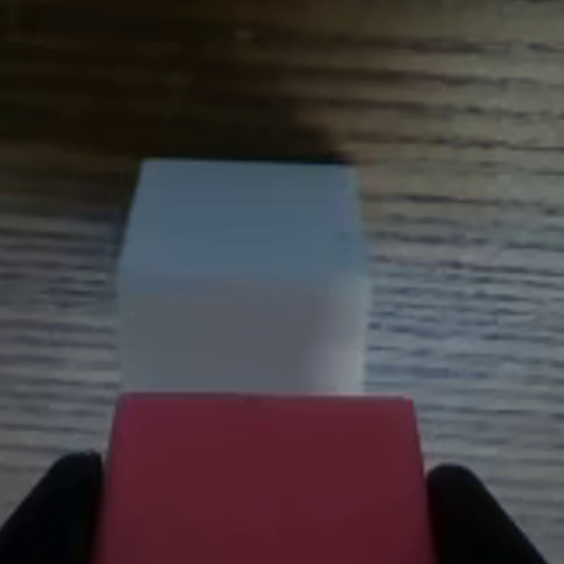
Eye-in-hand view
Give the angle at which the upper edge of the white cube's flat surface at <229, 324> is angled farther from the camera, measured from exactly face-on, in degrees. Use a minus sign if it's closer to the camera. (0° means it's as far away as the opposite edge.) -22
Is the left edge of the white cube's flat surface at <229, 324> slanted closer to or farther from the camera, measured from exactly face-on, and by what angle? farther from the camera by 3°
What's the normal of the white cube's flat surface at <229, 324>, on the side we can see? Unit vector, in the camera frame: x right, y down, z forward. [0.00, 0.35, -0.94]
